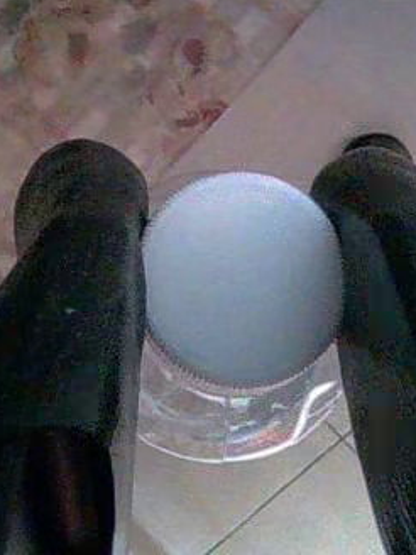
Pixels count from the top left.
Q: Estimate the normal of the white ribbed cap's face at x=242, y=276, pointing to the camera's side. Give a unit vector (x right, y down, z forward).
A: [0.07, -0.07, -0.99]
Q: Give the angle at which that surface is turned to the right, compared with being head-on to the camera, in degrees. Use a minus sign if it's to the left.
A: 7
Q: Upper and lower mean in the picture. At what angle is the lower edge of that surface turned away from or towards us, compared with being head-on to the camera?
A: Towards by 4 deg.
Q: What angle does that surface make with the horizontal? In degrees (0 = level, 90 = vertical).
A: 22 deg.
